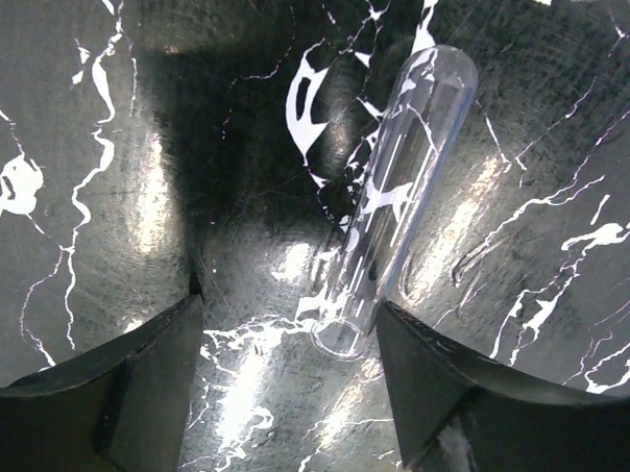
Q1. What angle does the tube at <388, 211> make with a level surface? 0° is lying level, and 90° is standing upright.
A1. 0 degrees

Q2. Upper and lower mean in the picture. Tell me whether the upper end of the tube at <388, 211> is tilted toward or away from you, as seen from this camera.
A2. Toward me

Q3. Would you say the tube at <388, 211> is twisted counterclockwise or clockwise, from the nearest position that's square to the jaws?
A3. Clockwise

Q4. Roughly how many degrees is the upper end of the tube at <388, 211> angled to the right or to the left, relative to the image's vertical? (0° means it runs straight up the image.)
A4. 22 degrees to the right

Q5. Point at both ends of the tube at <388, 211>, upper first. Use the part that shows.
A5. <453, 47> and <331, 355>

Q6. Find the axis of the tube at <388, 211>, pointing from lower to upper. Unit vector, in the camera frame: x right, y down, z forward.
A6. x=0.24, y=-0.83, z=-0.50

